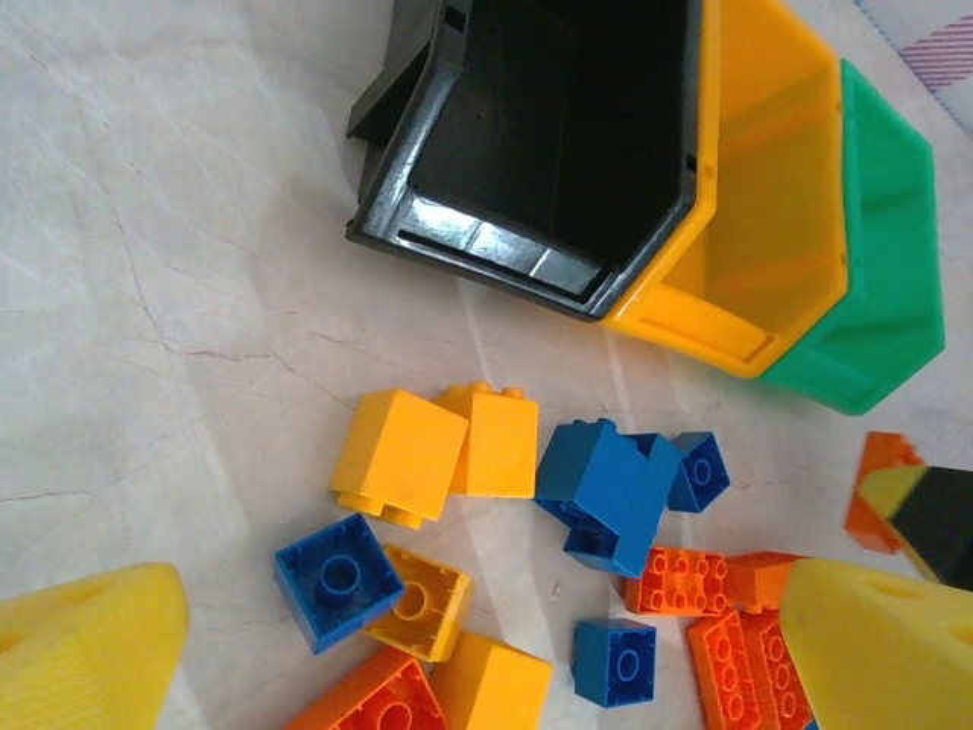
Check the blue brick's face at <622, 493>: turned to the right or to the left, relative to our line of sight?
Right
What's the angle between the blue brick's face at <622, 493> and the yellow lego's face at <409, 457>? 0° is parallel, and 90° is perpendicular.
2°
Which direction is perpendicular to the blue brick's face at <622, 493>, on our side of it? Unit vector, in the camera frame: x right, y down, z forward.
x=0.56, y=-0.13, z=-0.82
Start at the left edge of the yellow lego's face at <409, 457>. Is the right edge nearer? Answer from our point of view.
No
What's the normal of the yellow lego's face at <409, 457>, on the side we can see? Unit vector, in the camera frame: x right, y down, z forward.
x=0.53, y=-0.11, z=-0.84
